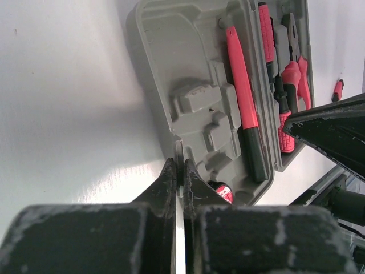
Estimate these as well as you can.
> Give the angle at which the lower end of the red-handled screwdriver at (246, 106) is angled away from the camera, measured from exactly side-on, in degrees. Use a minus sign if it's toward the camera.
19
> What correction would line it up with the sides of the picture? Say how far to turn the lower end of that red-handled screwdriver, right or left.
Turn it 11° left.
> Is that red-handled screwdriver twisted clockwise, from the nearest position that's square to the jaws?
No.
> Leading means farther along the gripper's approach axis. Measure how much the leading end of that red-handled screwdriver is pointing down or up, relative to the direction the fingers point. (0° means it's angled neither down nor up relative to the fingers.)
61° up.
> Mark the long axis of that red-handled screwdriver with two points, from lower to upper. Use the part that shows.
(260, 181) and (230, 27)
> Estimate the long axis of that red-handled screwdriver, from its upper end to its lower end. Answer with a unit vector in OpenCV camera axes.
[0.28, 0.89, 0.35]
